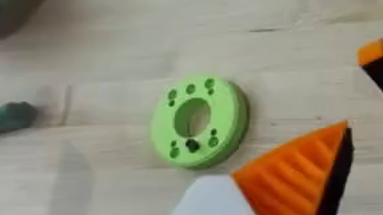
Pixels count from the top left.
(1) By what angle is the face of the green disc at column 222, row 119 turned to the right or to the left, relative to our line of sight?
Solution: 35° left
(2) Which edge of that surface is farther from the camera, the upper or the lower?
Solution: upper
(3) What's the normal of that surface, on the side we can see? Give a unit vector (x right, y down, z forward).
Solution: (-0.59, -0.30, -0.75)
